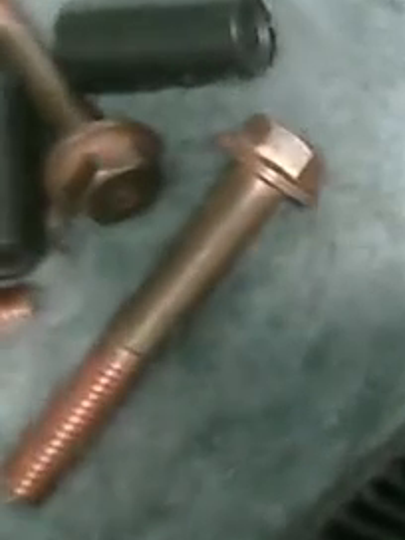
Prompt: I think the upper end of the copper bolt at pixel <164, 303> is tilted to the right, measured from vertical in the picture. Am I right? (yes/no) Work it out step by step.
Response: Ends: upper <296, 135>; lower <13, 499>
Result: yes

